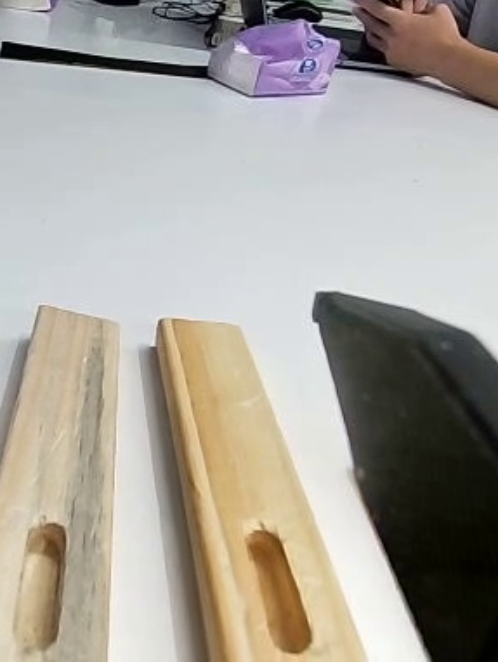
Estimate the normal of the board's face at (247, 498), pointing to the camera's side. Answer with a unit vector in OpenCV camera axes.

[0.22, -0.75, -0.62]

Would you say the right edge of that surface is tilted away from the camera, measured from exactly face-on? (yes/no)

yes

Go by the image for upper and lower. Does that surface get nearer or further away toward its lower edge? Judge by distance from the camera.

nearer

